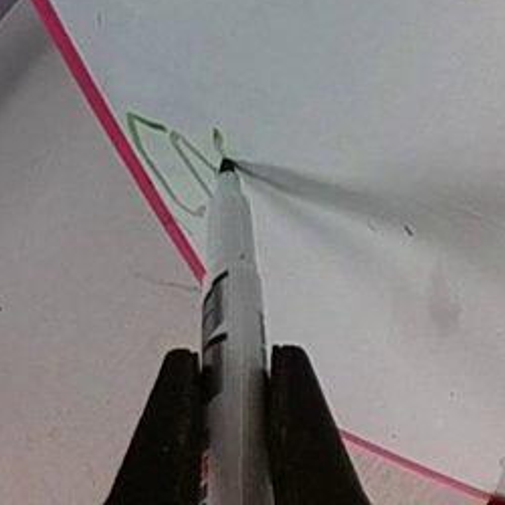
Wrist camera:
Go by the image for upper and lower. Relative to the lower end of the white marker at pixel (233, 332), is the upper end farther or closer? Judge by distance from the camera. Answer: Farther.
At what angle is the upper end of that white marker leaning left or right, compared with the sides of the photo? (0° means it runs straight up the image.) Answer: Left by 2°.
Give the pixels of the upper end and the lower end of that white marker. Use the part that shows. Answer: (227, 160) and (239, 504)
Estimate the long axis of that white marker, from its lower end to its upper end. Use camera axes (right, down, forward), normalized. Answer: [-0.05, -0.59, 0.81]
